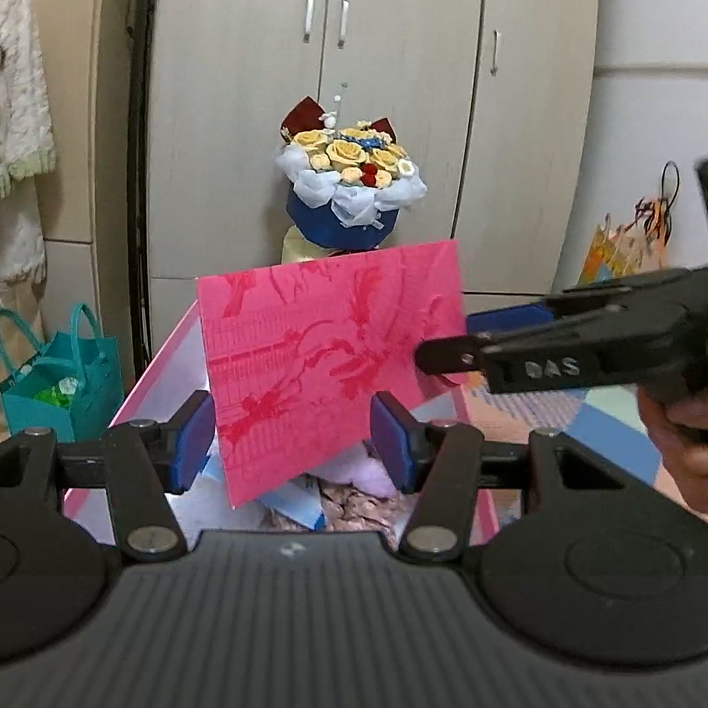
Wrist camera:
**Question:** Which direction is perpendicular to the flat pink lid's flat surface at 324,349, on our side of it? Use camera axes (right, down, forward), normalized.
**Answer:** x=0.65, y=0.01, z=-0.76

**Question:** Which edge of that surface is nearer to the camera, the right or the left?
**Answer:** Left

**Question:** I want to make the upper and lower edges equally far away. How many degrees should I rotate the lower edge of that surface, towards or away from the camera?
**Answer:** 0 degrees

